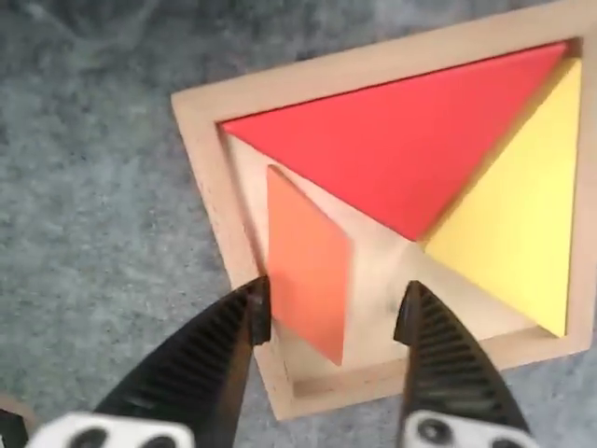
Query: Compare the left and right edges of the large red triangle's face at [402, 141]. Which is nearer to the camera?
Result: left
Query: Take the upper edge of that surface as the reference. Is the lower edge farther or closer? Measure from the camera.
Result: farther
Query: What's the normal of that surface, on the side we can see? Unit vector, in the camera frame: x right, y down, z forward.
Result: x=0.12, y=0.39, z=-0.91
